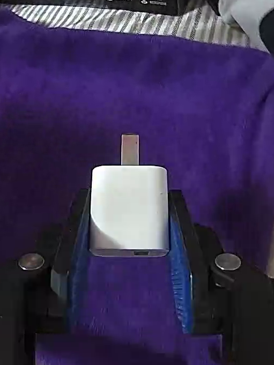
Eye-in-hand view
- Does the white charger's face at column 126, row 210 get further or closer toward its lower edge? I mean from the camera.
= closer
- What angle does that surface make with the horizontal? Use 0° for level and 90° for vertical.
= 8 degrees
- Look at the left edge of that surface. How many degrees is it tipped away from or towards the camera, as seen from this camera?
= 7 degrees away from the camera
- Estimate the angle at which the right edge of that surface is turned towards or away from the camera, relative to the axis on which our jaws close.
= 6 degrees towards the camera
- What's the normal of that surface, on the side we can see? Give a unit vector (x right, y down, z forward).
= x=-0.08, y=-0.25, z=-0.96
